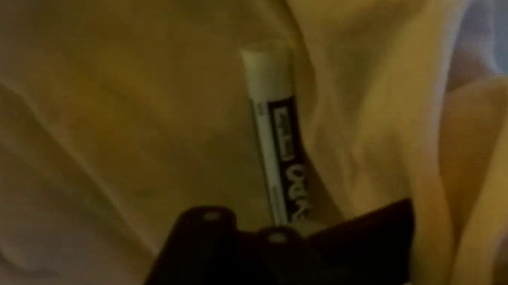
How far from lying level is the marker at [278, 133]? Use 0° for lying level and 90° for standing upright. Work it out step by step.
Ends: upper [260, 44]; lower [297, 222]
Axis, lower to upper (right, down, forward): x=-0.21, y=-0.93, z=-0.31
Up: x=-0.16, y=0.44, z=-0.88
Result: 6 deg.
